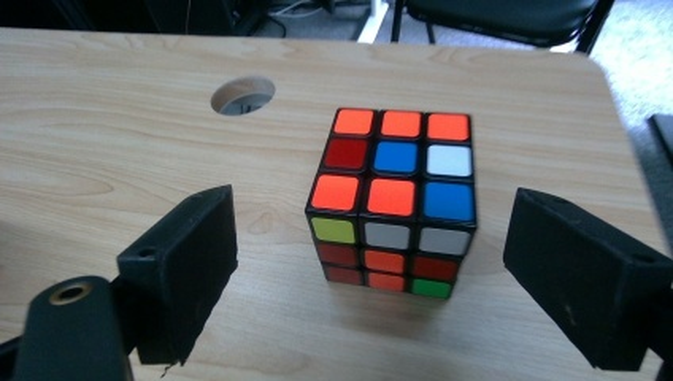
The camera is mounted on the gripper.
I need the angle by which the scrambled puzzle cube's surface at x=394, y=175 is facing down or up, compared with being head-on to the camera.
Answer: up by 40°
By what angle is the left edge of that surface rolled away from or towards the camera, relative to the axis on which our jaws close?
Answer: away by 7°
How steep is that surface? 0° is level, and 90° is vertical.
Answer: 1°
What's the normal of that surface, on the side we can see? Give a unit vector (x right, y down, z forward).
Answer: x=-0.11, y=-0.61, z=-0.78
